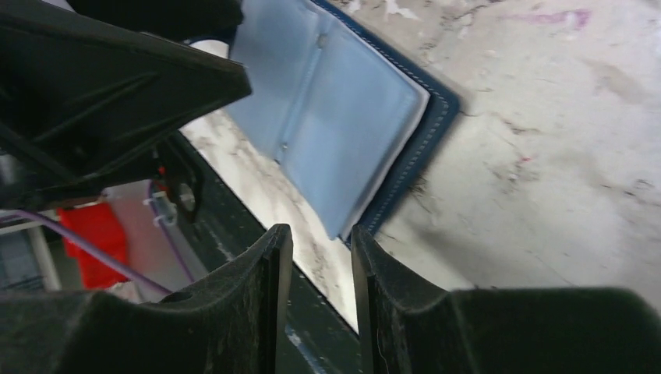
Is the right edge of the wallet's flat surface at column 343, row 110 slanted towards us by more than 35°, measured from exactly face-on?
Yes
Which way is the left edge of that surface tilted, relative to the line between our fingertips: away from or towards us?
Away
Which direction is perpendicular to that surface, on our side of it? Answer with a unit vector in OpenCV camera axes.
x=-0.74, y=0.22, z=-0.64
